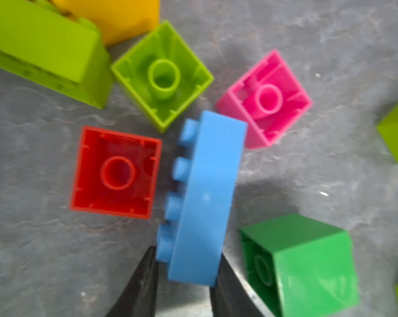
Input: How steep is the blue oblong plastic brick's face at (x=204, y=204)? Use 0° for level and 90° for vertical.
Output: 1°
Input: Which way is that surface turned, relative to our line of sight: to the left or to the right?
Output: right
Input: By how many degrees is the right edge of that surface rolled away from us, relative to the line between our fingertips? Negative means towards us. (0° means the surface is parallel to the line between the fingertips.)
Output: 9
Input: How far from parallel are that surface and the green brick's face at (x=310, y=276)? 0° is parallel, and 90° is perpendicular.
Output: 3°
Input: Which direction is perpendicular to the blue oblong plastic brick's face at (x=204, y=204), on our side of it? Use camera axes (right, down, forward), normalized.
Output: (0.24, -0.01, -0.97)
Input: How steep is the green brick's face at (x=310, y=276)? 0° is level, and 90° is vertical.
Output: 2°
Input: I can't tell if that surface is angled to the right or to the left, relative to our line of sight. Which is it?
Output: right
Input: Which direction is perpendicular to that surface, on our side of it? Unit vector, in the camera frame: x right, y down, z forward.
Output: (0.23, -0.05, -0.97)
